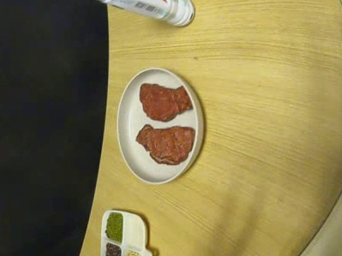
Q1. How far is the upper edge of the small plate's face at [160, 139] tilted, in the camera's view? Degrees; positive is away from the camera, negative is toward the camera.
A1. -2

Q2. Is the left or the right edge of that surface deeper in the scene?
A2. Left

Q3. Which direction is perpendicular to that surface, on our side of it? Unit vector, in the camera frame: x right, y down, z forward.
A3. [-0.71, 0.00, -0.71]

